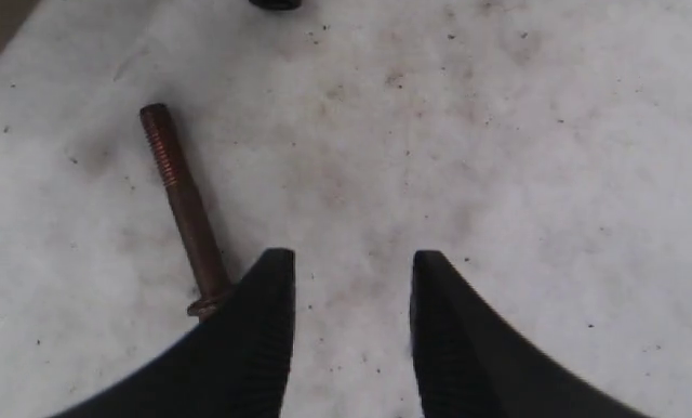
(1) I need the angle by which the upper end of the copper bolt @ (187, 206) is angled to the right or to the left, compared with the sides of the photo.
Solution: 19 degrees to the left
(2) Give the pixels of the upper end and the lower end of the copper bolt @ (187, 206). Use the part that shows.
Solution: (150, 104) and (223, 310)
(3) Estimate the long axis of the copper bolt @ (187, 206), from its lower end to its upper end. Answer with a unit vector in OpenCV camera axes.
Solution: x=-0.34, y=-0.93, z=-0.12
